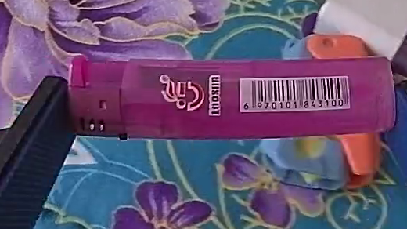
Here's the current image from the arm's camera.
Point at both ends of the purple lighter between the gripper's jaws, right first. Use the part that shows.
(394, 92) and (68, 98)
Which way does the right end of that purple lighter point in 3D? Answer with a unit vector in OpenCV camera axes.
[1.00, -0.01, -0.01]
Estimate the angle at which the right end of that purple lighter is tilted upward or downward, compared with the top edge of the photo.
1° up
